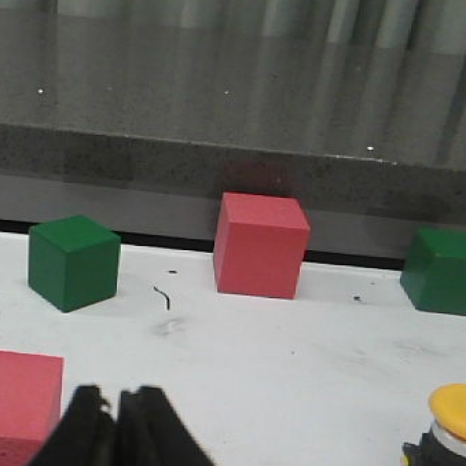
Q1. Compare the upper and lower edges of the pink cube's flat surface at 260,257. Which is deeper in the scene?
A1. Lower

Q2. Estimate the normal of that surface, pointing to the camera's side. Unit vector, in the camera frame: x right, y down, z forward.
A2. x=0.07, y=0.42, z=-0.91

